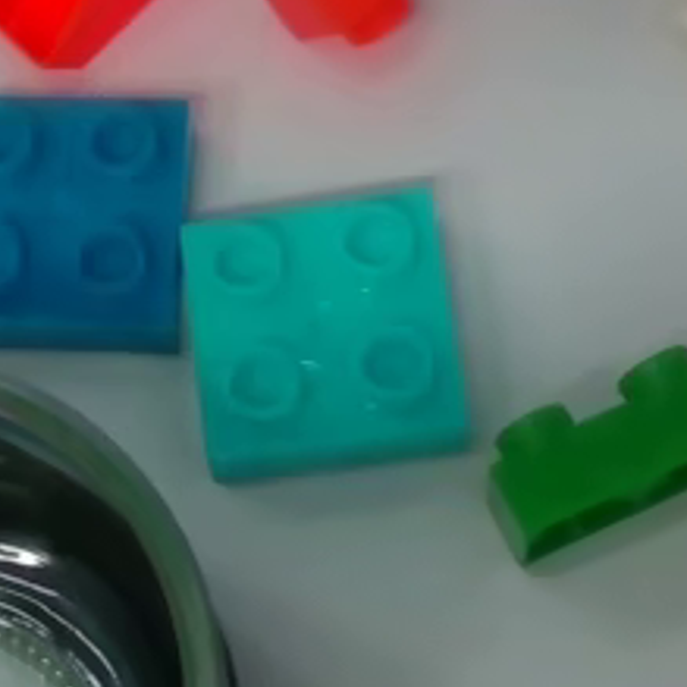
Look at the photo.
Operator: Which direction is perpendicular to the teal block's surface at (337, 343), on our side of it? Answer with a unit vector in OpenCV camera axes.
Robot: x=-0.02, y=-0.34, z=-0.94
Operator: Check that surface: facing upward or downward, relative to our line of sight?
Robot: Up.
